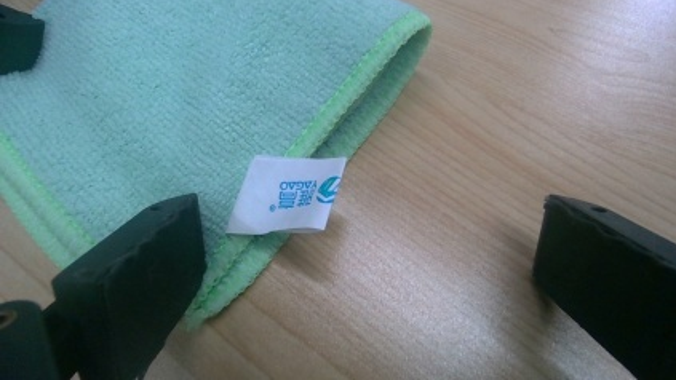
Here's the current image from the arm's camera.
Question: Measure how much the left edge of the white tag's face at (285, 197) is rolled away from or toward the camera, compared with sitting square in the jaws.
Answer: away by 23°

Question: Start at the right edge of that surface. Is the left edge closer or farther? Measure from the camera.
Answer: farther

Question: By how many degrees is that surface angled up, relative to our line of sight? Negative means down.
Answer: 17

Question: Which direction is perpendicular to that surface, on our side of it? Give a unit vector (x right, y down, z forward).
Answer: x=-0.39, y=-0.26, z=-0.88

